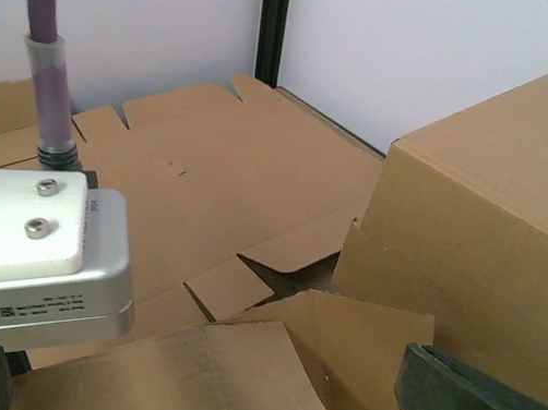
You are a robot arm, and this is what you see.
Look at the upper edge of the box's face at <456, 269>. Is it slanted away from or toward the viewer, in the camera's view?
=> toward the viewer
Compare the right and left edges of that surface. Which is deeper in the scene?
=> the left edge
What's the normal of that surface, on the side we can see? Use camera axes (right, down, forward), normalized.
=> x=-0.76, y=0.35, z=-0.55
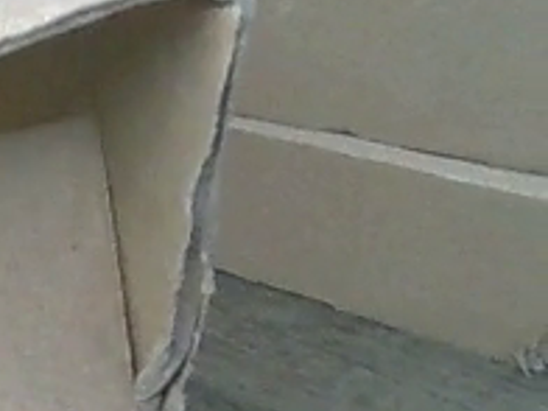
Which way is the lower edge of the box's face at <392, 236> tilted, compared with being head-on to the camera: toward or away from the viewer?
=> away from the viewer
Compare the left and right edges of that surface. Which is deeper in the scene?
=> the left edge
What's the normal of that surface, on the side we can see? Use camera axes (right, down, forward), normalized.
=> x=-0.45, y=0.48, z=-0.75
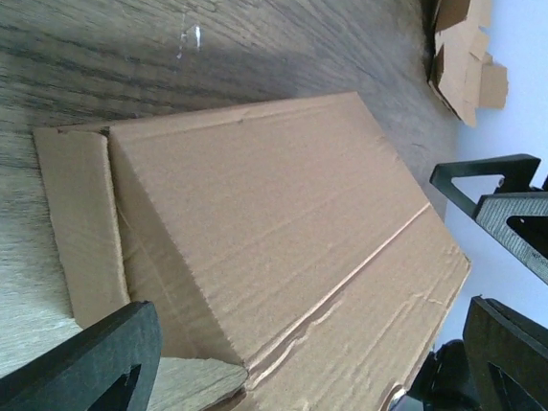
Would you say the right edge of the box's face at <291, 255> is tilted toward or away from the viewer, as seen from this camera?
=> away from the viewer
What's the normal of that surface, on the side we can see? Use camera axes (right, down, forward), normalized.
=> x=0.57, y=-0.43, z=-0.70
